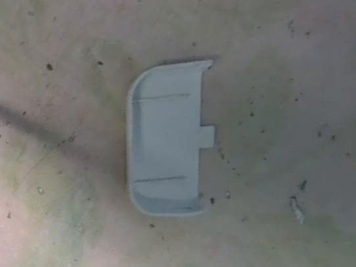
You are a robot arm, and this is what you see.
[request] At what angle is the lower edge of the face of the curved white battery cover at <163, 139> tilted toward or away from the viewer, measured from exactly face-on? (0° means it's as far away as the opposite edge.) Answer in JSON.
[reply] {"direction": "away", "degrees": 6}
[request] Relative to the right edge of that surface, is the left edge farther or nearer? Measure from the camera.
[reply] nearer
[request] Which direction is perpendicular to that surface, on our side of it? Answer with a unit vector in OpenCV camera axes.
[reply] [0.41, 0.09, -0.91]
